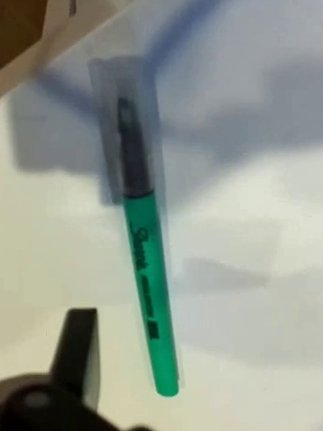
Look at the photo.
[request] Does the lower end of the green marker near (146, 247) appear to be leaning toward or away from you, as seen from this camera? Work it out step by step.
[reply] Ends: lower (168, 396); upper (123, 97)
Axis, upper to lower (right, down, forward): [0.11, 0.86, 0.50]
Result: away
